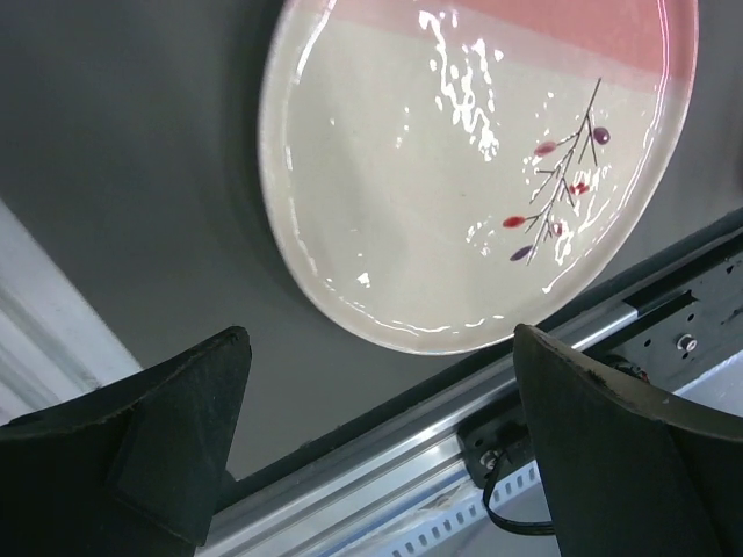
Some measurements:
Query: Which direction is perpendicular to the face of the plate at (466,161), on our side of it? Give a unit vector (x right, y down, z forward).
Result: x=0.38, y=0.45, z=-0.81
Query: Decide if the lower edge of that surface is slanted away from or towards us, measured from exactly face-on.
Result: Away.
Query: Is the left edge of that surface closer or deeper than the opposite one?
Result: Closer.
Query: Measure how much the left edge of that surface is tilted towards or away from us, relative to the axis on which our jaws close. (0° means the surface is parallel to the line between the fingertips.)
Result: 24 degrees towards.
